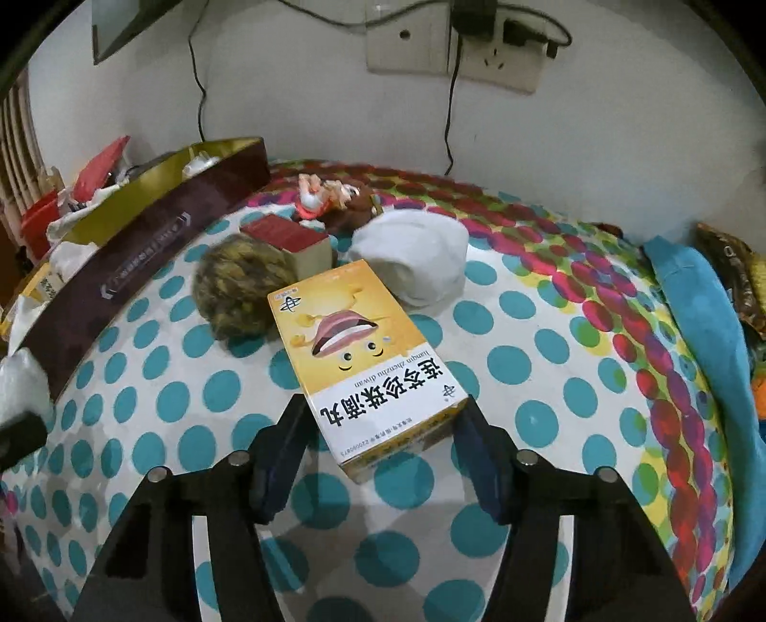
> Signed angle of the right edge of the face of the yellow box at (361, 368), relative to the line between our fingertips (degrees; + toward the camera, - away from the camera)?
2
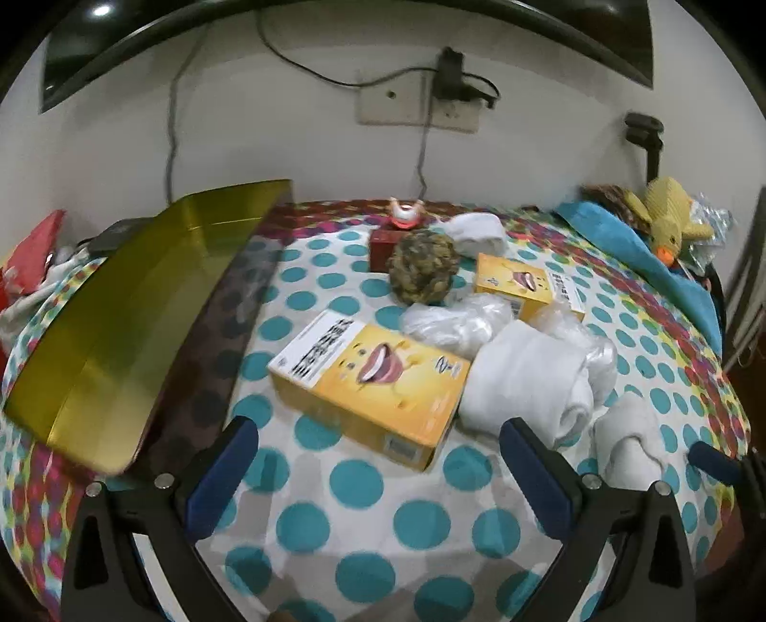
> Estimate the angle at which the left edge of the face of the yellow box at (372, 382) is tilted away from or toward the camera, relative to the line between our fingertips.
Toward the camera by 1°
